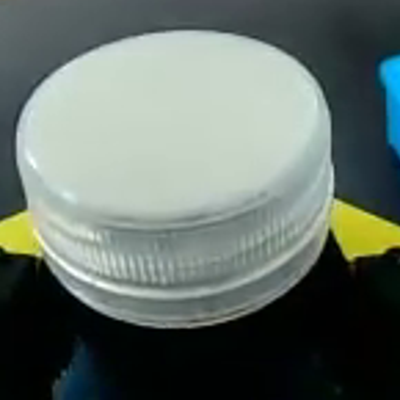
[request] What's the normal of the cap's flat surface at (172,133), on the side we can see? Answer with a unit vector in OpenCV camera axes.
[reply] x=-0.06, y=-0.60, z=-0.80
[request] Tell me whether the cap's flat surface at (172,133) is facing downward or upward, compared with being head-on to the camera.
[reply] Up.
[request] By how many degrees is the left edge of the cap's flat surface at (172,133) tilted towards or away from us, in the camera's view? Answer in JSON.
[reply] {"direction": "away", "degrees": 7}
